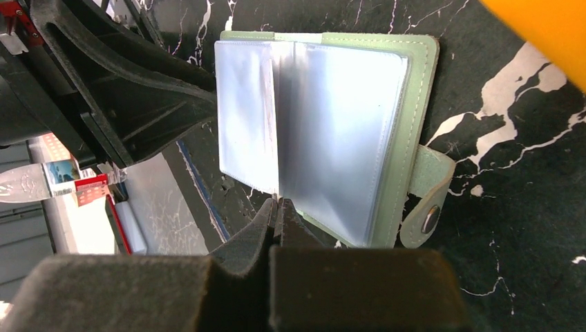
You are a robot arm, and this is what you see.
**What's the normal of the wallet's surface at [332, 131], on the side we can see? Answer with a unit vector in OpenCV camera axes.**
(-0.71, 0.18, -0.68)

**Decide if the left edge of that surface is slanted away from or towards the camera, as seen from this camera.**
away

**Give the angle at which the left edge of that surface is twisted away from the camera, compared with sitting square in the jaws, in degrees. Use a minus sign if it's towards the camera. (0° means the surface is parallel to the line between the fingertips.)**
46

